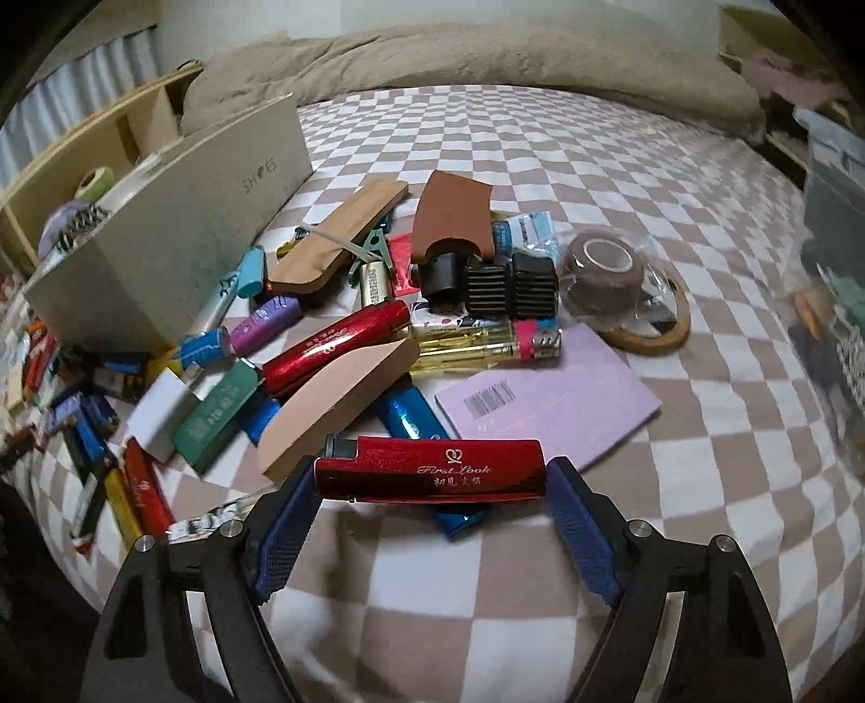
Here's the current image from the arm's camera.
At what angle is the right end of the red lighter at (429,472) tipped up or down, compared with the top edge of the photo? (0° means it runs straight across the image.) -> 0°
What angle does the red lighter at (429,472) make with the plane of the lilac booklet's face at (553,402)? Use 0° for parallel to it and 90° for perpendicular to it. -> 10°
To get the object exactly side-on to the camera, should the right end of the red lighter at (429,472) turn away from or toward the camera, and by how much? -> turn it 4° toward the camera
